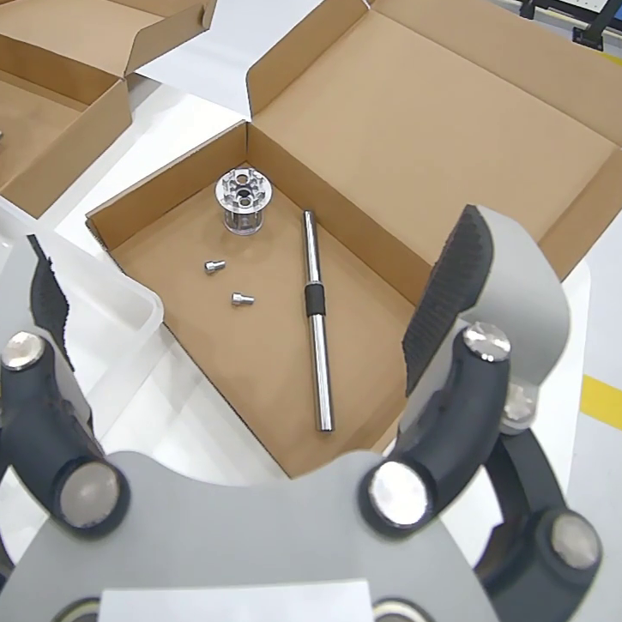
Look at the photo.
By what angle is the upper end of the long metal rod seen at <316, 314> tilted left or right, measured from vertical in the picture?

5 degrees left

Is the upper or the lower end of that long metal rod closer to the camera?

lower

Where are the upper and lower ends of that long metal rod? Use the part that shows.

<308, 211> and <326, 432>

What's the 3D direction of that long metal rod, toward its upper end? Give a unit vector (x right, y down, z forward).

[-0.06, -0.96, 0.28]

